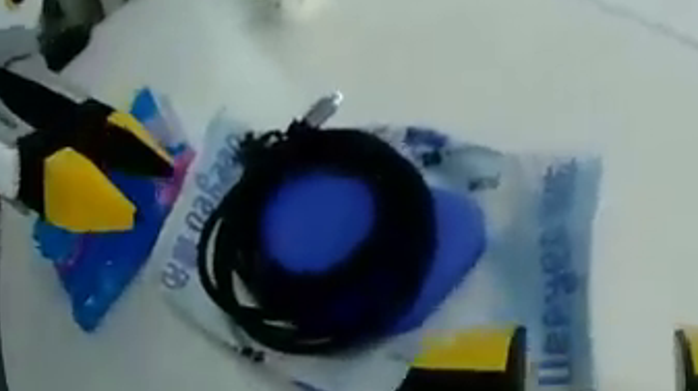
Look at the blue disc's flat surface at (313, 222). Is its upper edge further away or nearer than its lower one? Further away
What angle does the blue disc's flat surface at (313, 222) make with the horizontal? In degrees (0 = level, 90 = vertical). 6°
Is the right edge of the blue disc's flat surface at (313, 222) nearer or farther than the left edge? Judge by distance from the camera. Nearer
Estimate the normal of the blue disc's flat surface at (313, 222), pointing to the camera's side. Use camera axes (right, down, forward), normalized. [-0.40, -0.55, -0.73]
